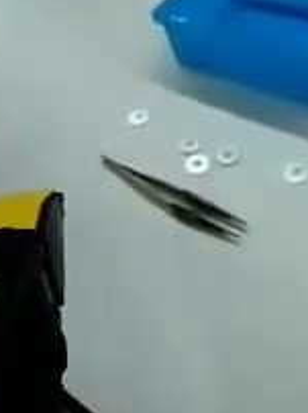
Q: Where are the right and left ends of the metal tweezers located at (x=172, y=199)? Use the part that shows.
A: (x=246, y=235) and (x=101, y=158)
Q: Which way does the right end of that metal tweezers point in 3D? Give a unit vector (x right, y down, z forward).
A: (0.73, 0.41, -0.54)
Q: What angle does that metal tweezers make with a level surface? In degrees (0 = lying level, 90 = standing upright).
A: 0°.
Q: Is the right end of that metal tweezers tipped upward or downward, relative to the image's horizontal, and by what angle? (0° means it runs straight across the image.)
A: 28° down.
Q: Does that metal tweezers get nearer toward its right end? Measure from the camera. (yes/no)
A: Yes.
